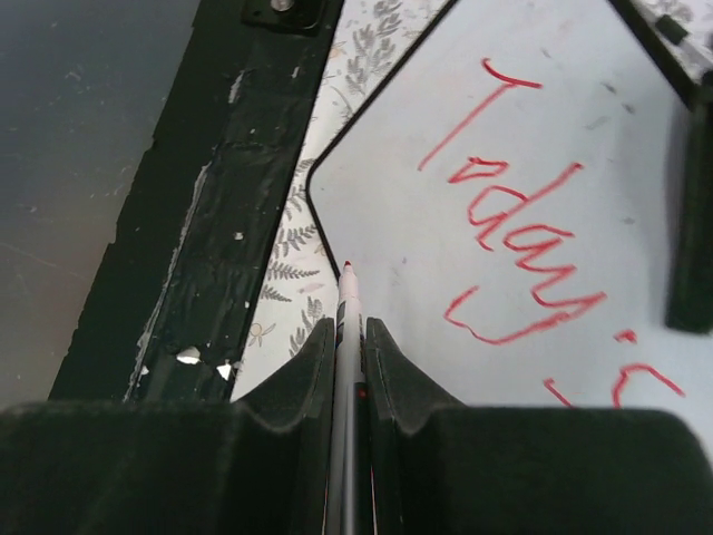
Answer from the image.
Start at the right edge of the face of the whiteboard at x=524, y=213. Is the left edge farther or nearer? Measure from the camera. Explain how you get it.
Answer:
Normal (right, down, forward): x=-0.73, y=0.01, z=-0.68
Result: Farther
